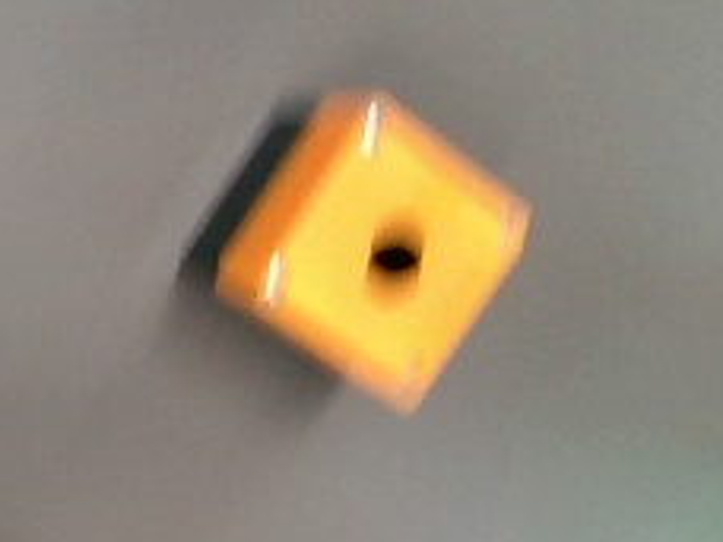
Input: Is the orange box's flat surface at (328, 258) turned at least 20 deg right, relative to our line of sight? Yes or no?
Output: Yes
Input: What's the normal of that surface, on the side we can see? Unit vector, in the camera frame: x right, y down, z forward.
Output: x=0.52, y=0.11, z=-0.85
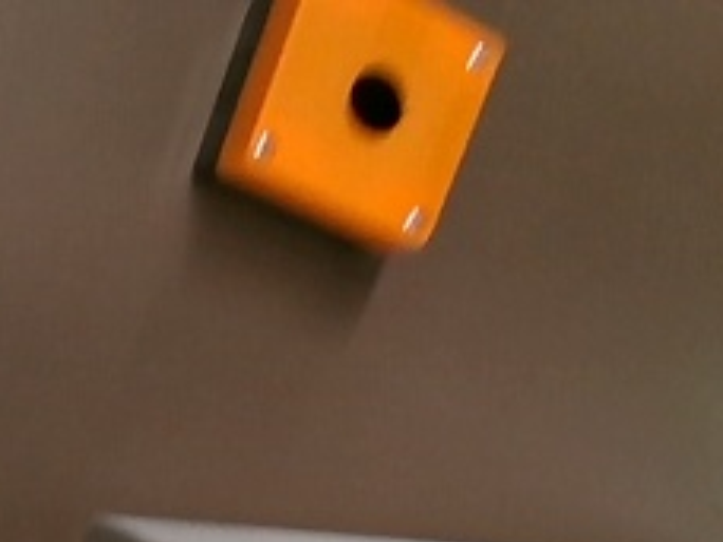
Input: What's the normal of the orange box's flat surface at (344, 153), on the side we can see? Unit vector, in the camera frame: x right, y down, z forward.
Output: x=0.41, y=-0.05, z=-0.91
